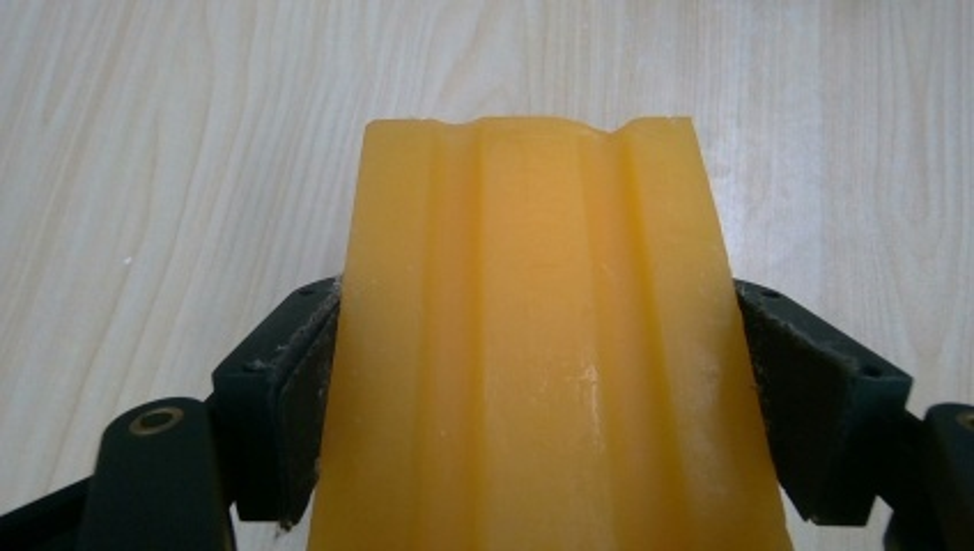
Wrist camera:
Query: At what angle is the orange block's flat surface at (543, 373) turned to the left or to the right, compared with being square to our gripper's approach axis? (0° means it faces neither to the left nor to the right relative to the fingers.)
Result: 1° left
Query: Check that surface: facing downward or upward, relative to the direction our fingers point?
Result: up
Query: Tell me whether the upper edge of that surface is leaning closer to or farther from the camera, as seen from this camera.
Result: farther
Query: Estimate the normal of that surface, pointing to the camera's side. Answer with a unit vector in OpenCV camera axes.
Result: (-0.01, -0.35, -0.94)
